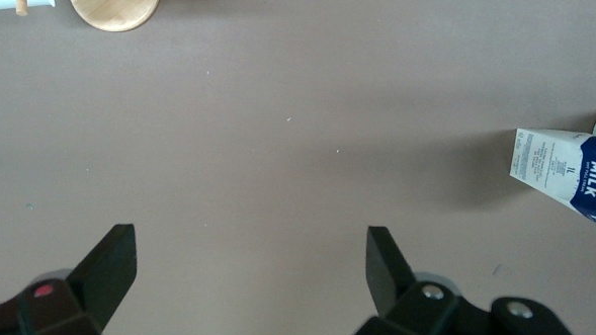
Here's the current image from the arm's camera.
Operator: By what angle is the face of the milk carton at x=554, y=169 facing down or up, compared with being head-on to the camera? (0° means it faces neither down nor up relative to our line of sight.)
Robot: 3 degrees up
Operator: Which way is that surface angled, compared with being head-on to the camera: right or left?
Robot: left
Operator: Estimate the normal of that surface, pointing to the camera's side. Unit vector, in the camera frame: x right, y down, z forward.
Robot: x=-0.98, y=-0.07, z=-0.17
